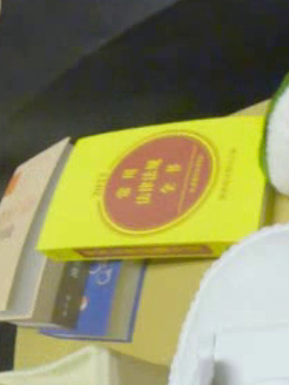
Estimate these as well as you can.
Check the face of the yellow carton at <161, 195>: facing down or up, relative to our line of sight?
up
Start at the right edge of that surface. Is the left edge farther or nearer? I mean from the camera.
farther
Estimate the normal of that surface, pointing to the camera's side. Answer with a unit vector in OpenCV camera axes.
(-0.43, -0.51, -0.74)
